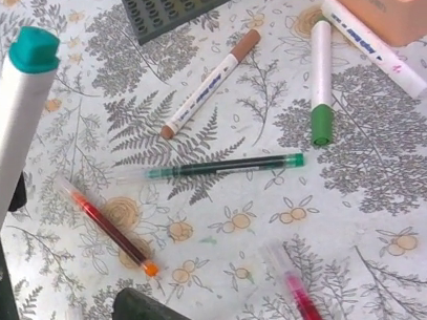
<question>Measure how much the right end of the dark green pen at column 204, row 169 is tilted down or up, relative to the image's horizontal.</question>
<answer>6° up</answer>
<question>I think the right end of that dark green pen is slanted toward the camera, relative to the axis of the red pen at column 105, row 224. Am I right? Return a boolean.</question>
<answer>false</answer>
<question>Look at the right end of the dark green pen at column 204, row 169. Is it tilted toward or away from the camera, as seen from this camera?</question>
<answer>toward the camera</answer>
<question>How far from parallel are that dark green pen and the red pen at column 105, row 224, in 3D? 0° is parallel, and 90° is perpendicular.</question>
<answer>43°</answer>
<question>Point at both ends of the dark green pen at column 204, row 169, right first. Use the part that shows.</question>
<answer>column 304, row 159 and column 118, row 177</answer>
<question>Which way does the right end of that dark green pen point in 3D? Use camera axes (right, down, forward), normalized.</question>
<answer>(0.99, -0.08, -0.15)</answer>
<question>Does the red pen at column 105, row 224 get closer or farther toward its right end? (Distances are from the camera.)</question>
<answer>closer</answer>
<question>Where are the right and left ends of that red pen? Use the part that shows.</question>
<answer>column 156, row 274 and column 56, row 177</answer>
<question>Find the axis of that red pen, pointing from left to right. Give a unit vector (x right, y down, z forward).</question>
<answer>(0.70, 0.51, -0.50)</answer>
